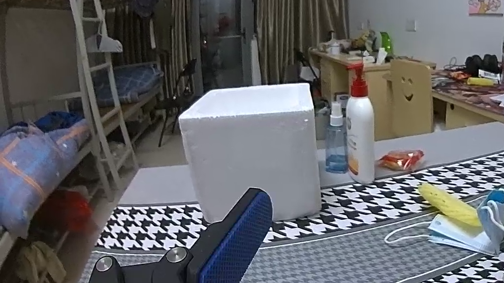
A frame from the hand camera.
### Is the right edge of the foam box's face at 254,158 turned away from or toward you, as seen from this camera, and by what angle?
7 degrees toward

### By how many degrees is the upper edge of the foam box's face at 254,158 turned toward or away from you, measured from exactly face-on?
27 degrees toward

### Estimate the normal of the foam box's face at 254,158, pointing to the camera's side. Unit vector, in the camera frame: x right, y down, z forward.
[-0.12, 0.39, -0.91]

